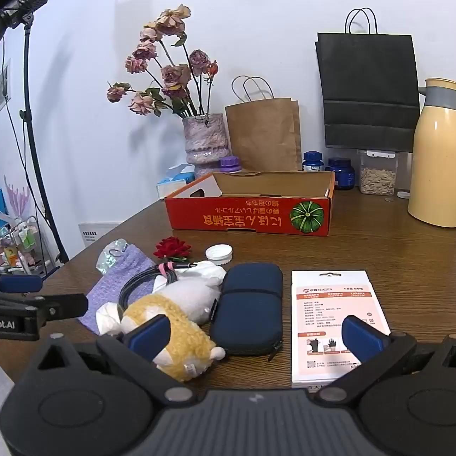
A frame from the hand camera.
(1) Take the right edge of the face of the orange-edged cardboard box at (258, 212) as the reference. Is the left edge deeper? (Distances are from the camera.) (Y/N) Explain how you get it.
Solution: Normal (right, down, forward): [-0.37, 0.45, -0.81]
Result: Y
